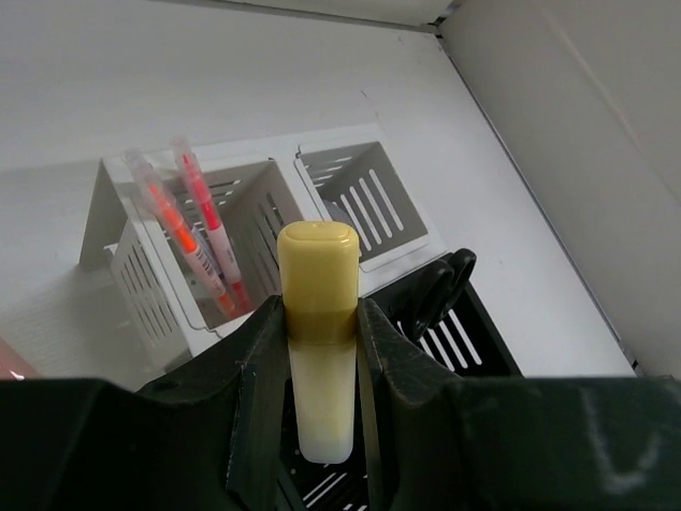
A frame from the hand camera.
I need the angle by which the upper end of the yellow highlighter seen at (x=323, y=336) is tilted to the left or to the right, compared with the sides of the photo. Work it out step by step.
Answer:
Ends: upper (x=316, y=220); lower (x=331, y=463)
Result: 3 degrees left.
